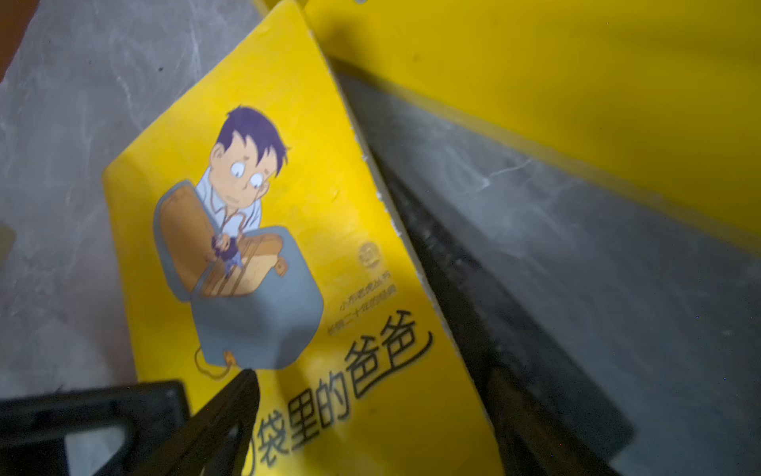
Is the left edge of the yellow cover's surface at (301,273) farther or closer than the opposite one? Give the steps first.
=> Normal (right, down, forward): (-0.27, -0.10, -0.96)
Result: Farther.
